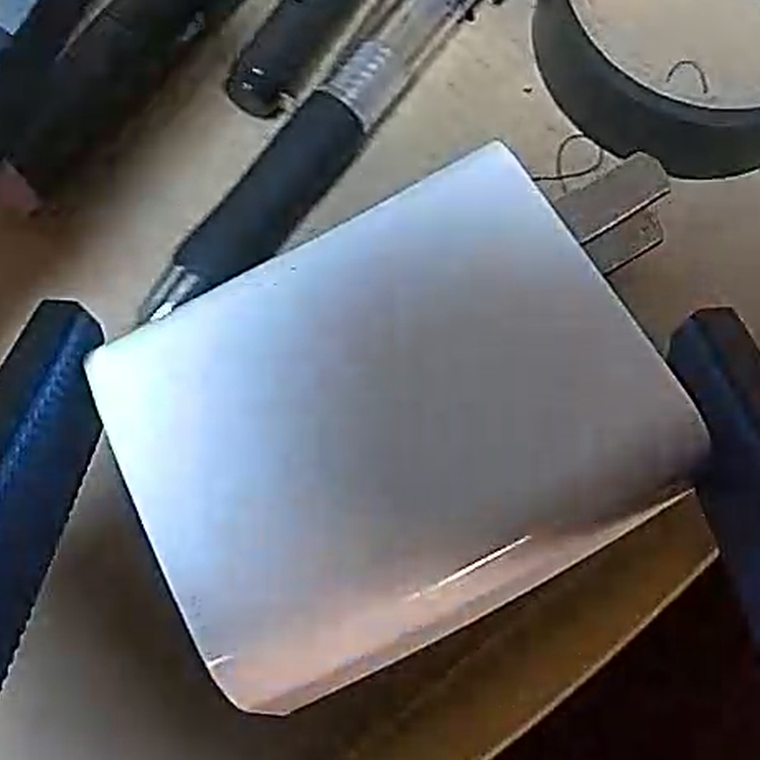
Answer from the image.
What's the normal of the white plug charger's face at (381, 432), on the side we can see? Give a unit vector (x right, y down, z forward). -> [-0.17, -0.32, -0.93]
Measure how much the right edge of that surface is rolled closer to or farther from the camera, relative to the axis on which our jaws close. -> 10° closer to the camera
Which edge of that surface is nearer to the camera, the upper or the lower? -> the lower edge
